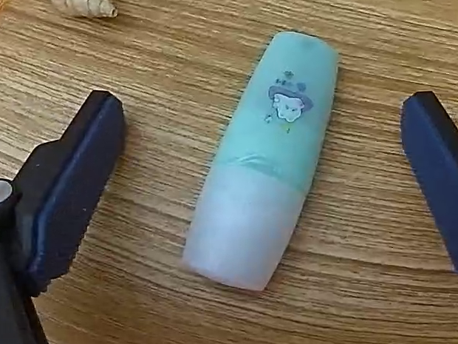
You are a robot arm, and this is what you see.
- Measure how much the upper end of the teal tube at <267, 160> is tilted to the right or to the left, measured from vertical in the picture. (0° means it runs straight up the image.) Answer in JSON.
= {"direction": "right", "degrees": 19}
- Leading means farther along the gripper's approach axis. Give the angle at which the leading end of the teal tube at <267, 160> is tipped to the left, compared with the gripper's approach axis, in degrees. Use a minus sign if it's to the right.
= -21
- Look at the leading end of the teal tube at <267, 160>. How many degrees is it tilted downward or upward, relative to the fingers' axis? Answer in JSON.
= {"direction": "up", "degrees": 33}
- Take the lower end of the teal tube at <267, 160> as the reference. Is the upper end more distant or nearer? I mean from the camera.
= more distant
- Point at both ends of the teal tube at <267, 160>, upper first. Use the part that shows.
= <309, 34> and <222, 284>
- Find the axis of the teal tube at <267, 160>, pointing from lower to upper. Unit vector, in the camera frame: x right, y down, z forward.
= [0.34, -0.89, 0.29]
